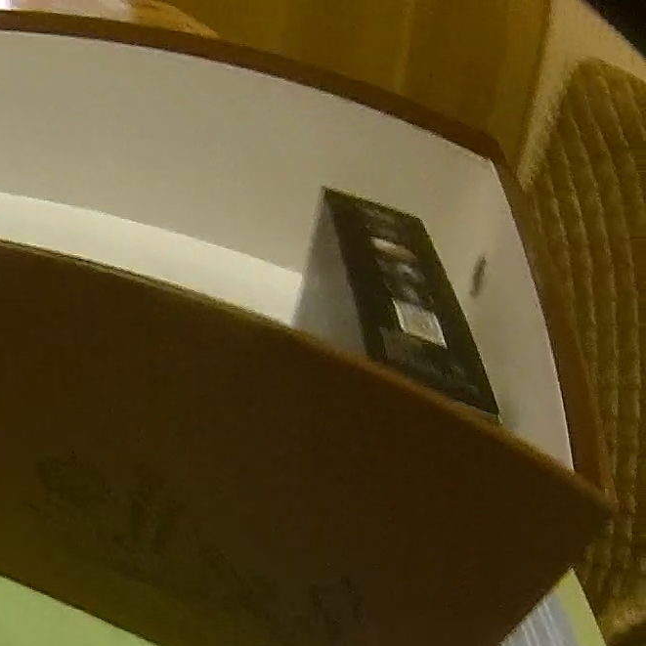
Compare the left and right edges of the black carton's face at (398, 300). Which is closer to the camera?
Left
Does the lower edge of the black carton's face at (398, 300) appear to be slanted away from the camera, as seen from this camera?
No
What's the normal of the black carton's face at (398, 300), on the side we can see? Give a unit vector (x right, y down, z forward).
(0.24, -0.82, -0.52)
